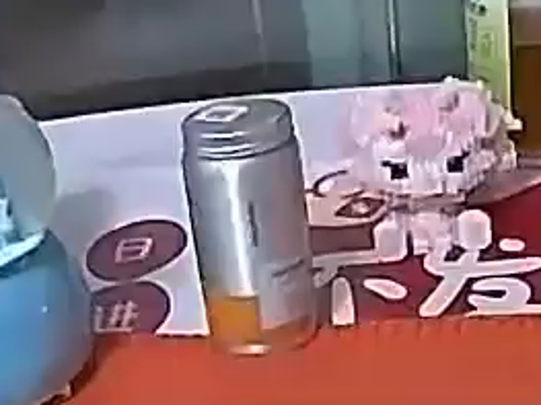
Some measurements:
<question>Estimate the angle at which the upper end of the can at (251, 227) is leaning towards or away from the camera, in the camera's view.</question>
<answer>towards by 21°</answer>
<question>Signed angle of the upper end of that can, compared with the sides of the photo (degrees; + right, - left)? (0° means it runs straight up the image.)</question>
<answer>-9</answer>
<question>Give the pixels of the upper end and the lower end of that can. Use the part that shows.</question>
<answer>(231, 101) and (272, 353)</answer>
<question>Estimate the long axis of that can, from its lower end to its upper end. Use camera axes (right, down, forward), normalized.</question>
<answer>x=-0.15, y=-0.93, z=-0.34</answer>
